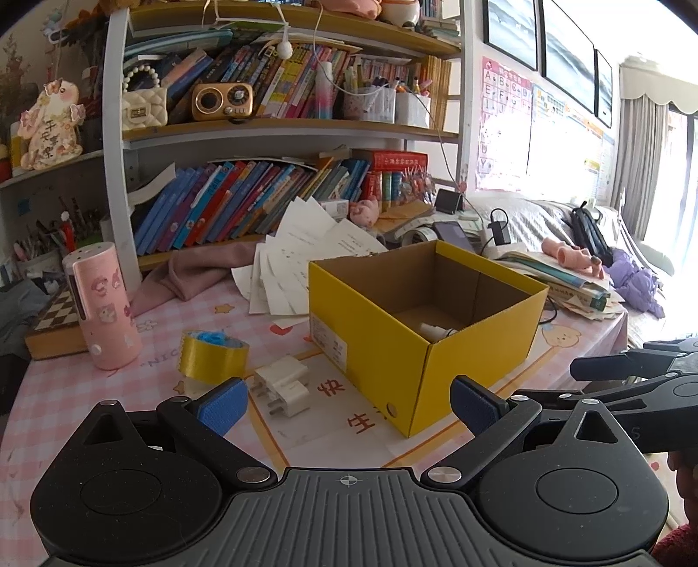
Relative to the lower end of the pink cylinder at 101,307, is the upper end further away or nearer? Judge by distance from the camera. nearer
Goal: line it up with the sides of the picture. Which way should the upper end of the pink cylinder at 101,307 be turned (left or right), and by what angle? turn it right by 17 deg
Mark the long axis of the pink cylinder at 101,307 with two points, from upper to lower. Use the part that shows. 85,246 and 122,366
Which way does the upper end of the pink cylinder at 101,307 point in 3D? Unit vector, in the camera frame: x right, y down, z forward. [0.03, -0.91, -0.41]
